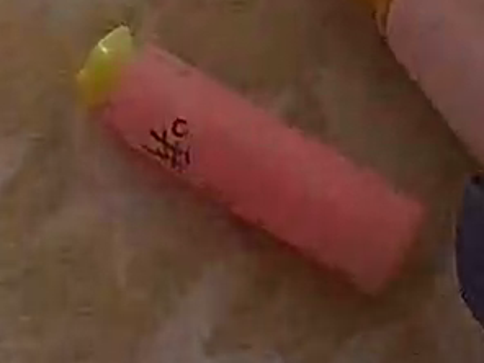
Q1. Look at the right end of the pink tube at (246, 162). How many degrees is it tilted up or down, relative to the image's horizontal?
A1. 32 deg down

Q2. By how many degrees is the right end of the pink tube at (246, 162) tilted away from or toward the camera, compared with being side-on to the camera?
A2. 13 deg toward the camera

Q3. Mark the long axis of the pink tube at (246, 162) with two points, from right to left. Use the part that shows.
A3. (410, 261) and (84, 61)

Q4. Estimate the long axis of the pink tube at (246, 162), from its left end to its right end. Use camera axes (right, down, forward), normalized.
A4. [0.83, 0.52, -0.22]

